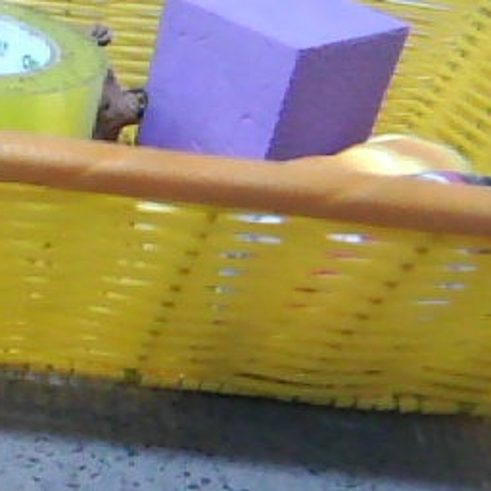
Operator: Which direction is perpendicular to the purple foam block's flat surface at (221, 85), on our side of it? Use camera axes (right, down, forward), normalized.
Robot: (-0.65, 0.20, -0.74)
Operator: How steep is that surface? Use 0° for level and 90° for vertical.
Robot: 87 degrees
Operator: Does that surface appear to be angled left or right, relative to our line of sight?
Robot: Left
